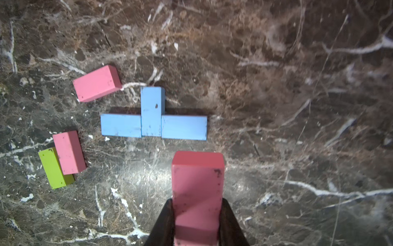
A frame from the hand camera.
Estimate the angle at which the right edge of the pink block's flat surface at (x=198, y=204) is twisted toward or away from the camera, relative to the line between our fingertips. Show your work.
Normal (right, down, forward): (-0.08, 0.27, -0.96)
Line between the fingertips: (1.00, 0.01, 0.01)
Result: 5 degrees toward the camera
